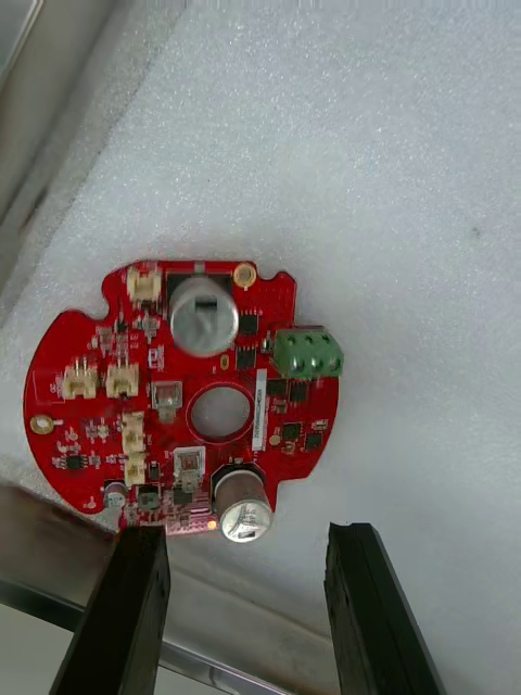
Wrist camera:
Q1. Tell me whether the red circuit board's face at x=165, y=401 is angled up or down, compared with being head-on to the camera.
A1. down

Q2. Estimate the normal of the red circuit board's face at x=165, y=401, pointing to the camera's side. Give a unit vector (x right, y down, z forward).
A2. (0.18, 0.35, -0.92)

